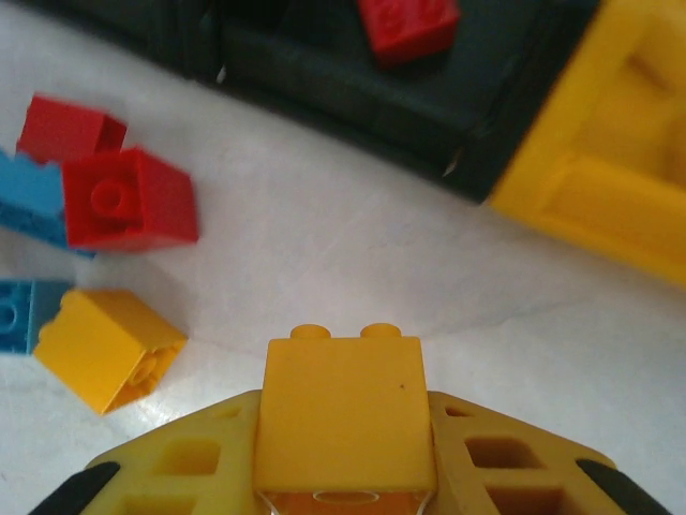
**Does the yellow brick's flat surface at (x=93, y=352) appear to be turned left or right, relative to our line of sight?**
left

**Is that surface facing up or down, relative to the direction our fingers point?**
up

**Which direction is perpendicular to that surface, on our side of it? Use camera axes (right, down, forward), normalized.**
x=-0.14, y=-0.07, z=-0.99

